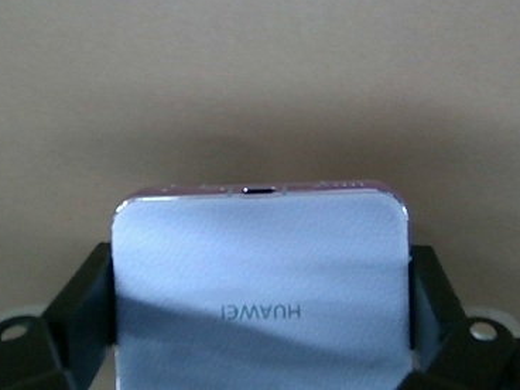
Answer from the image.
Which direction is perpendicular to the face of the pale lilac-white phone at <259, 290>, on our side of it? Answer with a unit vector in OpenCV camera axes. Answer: (-0.07, 0.19, -0.98)
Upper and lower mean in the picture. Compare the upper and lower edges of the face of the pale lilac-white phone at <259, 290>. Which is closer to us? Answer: upper
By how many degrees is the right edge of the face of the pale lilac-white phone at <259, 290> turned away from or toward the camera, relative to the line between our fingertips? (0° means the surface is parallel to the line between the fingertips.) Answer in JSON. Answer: {"direction": "none", "degrees": 0}
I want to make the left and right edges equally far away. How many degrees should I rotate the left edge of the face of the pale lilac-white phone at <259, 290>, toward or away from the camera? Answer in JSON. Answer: {"turn": "toward", "degrees": 4}
